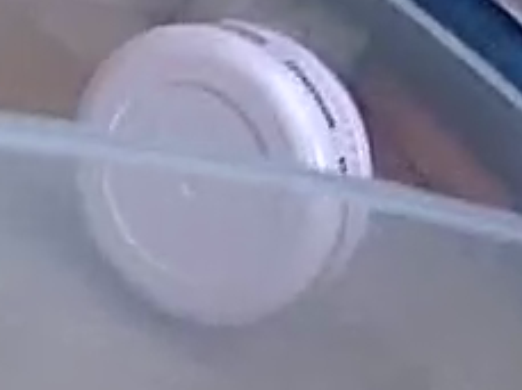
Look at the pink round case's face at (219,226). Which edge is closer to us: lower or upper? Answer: Upper.
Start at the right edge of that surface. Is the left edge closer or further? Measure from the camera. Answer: Closer.
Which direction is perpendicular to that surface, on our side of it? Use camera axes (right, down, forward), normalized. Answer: x=0.44, y=0.62, z=-0.66
